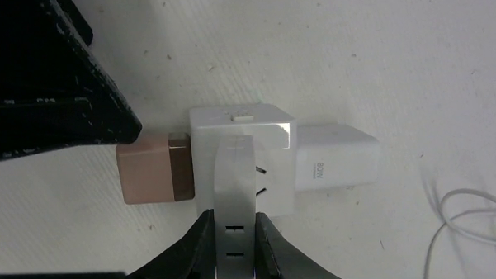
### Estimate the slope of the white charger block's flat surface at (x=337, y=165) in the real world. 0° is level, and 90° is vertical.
3°

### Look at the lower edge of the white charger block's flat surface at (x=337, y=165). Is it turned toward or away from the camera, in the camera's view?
Away

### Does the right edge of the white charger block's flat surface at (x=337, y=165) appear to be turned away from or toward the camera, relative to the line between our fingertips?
Away

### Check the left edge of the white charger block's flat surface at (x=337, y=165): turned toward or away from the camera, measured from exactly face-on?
Toward

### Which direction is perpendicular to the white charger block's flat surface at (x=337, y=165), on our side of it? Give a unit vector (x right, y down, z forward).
(0.19, 0.16, -0.97)

